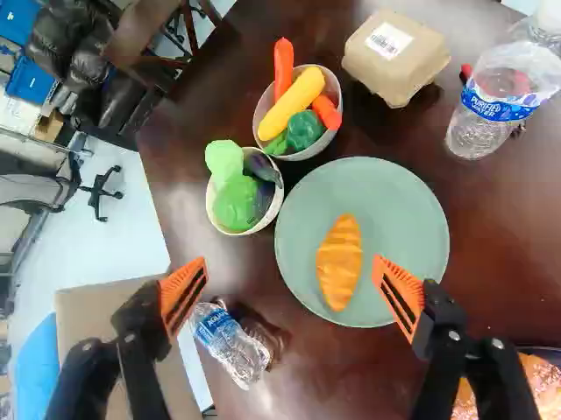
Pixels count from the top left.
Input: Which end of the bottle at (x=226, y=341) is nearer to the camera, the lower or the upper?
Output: the lower end
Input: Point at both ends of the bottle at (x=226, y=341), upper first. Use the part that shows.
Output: (x=195, y=306) and (x=260, y=377)
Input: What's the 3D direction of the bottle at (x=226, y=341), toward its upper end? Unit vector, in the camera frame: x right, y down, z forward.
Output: (-0.75, -0.40, 0.52)
